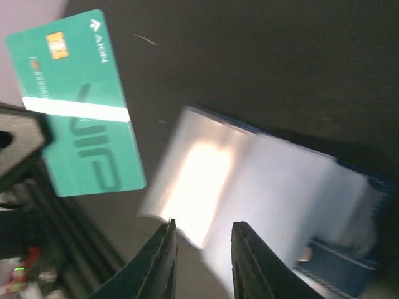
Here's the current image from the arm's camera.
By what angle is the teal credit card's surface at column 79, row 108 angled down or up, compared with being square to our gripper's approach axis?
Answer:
8° up
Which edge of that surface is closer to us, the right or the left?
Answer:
right
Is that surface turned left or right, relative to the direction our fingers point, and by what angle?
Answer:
4° left
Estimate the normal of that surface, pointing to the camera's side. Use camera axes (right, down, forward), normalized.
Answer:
[-0.07, 0.30, -0.95]
